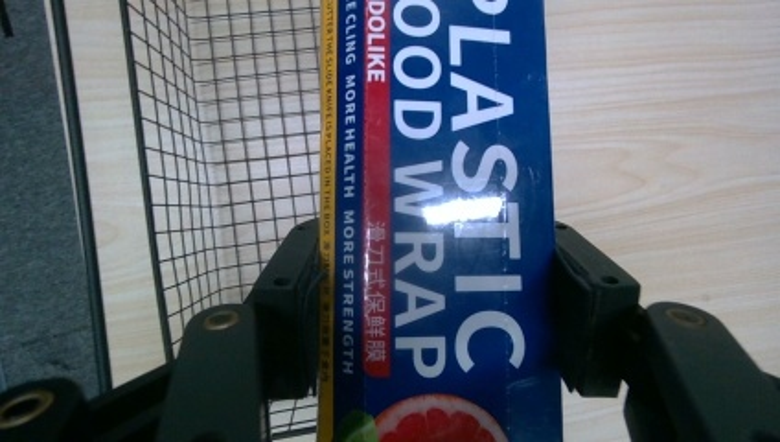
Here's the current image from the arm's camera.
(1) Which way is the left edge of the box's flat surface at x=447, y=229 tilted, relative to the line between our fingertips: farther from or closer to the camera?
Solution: closer to the camera
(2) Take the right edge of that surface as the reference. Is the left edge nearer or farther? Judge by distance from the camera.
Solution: nearer
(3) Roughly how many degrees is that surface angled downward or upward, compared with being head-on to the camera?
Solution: 7 degrees upward
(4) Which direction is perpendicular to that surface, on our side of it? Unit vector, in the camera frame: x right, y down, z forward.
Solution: x=0.14, y=-0.14, z=-0.98
